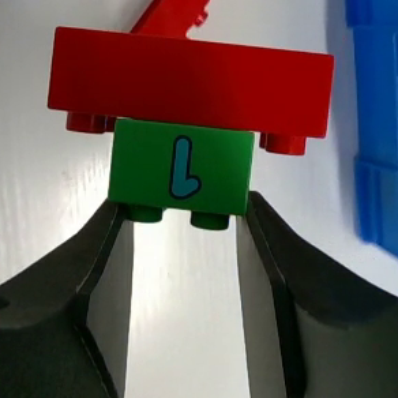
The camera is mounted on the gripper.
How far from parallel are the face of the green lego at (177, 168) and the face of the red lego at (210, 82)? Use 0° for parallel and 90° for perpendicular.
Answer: 2°
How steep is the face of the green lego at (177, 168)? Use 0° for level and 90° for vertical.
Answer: 17°
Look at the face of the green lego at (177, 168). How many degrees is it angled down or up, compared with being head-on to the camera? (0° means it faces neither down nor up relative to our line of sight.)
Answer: down by 7°
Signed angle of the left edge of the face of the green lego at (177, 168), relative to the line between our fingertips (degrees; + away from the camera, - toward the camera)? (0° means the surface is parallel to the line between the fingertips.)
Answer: 0
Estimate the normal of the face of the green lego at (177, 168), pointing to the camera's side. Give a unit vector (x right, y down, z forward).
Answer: (0.02, 0.18, -0.98)
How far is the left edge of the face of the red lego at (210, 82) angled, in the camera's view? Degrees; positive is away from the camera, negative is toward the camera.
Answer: -2
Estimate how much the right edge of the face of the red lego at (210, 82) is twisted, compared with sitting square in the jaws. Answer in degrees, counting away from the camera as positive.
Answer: 0
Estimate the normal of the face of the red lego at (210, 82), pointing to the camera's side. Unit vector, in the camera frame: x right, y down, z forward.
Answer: (0.01, 0.15, -0.99)
